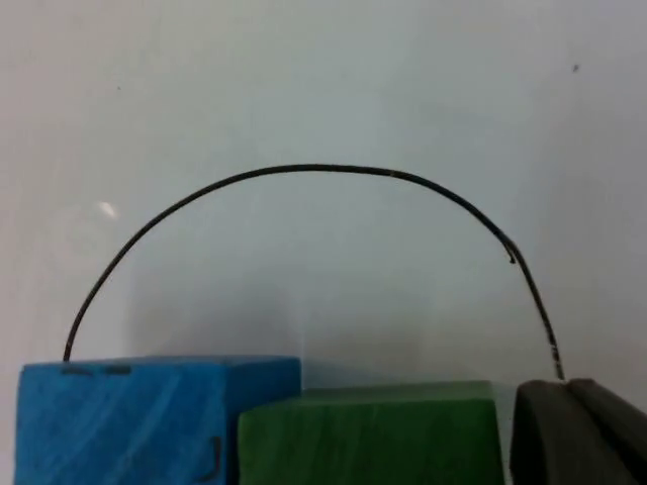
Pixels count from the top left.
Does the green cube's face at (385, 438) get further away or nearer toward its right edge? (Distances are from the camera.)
Nearer.
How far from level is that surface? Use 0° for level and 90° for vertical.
2 degrees.
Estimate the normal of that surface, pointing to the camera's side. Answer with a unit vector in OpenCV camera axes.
(-0.25, -0.20, -0.95)
